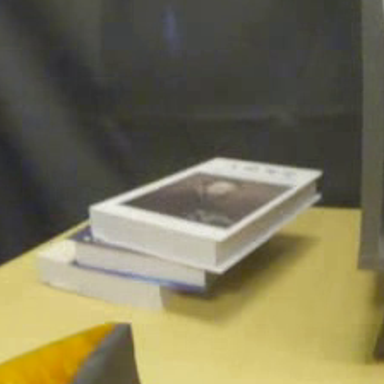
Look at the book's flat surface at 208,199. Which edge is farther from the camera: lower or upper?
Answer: upper
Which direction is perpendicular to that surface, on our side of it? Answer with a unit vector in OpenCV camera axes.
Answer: x=-0.04, y=-0.94, z=-0.35
